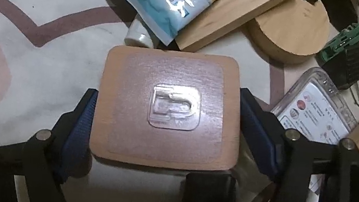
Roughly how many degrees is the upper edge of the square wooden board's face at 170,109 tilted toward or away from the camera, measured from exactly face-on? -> Away by 9 degrees.
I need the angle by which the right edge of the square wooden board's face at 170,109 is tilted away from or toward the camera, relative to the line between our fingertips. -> Toward by 2 degrees.
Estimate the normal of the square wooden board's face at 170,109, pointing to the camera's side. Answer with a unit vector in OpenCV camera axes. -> [0.04, -0.20, -0.98]
